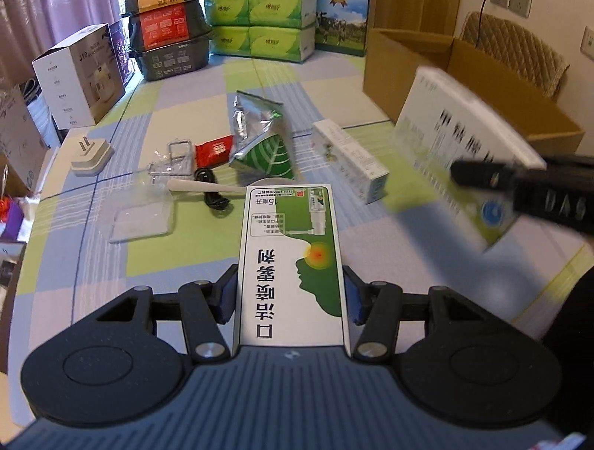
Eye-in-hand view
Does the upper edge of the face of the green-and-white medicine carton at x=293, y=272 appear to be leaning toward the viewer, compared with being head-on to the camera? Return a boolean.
false

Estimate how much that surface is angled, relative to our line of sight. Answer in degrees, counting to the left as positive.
1

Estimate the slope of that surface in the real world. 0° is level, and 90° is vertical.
1 degree

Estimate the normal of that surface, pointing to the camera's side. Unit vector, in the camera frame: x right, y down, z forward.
x=-0.01, y=-0.60, z=-0.80

